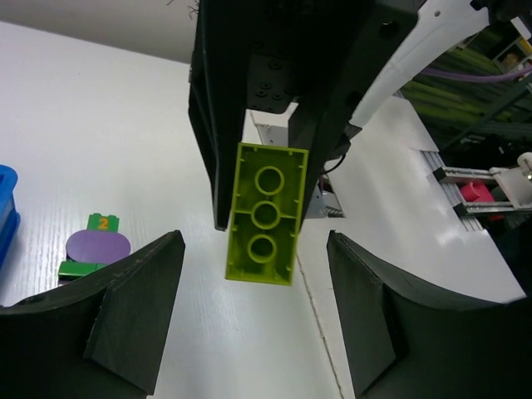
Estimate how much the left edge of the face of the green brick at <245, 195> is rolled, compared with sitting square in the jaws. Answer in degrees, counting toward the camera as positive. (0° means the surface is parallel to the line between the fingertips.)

0

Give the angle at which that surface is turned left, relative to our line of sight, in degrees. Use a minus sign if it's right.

4

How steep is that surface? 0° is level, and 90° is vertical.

49 degrees.

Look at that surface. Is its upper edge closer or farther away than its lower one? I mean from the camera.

Closer.

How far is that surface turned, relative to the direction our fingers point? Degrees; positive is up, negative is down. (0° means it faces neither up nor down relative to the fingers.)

41

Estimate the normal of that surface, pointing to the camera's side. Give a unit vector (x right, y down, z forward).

x=-0.01, y=0.15, z=-0.99

